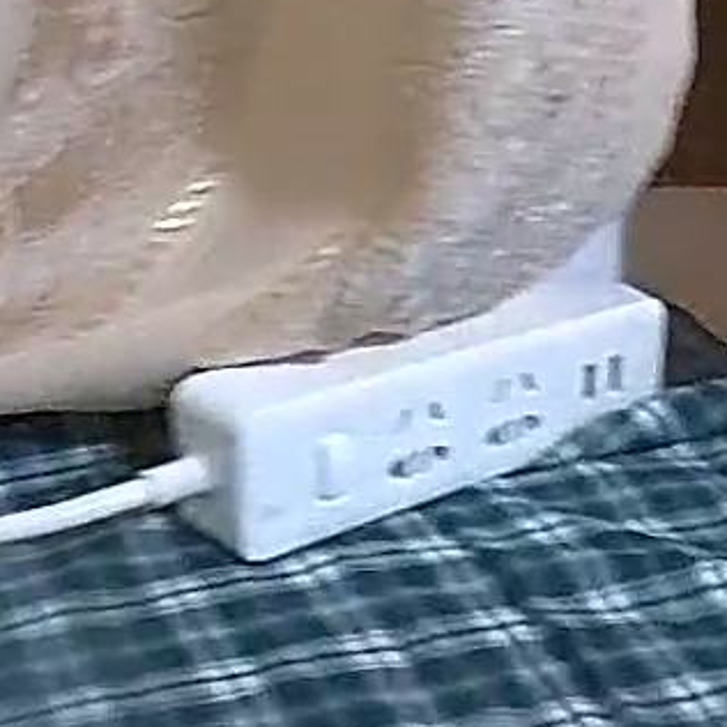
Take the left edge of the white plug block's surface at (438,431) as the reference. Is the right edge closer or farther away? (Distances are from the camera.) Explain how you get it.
Normal (right, down, forward): [0.67, 0.23, -0.70]
Result: Farther away
